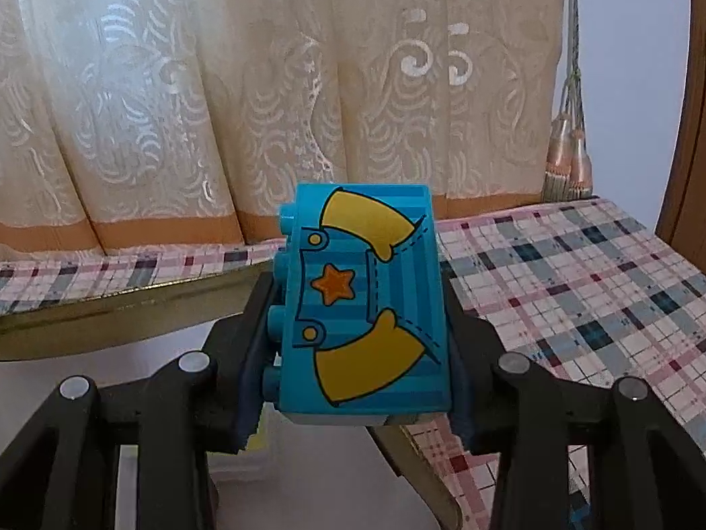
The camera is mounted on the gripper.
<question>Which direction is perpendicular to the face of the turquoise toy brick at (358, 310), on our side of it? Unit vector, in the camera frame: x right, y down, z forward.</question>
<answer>(0.02, -0.46, -0.89)</answer>
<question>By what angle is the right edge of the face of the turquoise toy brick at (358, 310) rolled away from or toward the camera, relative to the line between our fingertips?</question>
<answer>1° away from the camera.</answer>
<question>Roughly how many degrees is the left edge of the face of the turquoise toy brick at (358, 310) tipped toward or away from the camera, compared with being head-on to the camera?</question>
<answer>2° toward the camera.</answer>
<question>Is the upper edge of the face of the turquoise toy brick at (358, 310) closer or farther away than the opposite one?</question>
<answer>Farther away.</answer>
